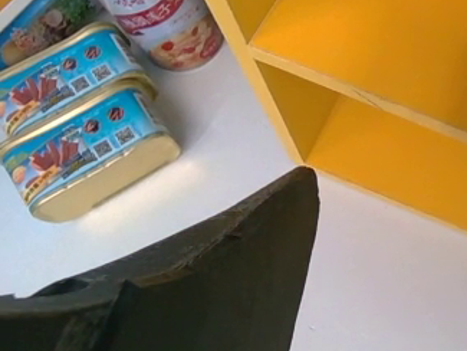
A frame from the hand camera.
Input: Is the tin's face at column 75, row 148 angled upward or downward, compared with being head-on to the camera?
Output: up
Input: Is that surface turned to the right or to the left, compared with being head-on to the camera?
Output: left
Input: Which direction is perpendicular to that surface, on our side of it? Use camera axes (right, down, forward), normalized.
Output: (-0.22, -0.26, -0.94)
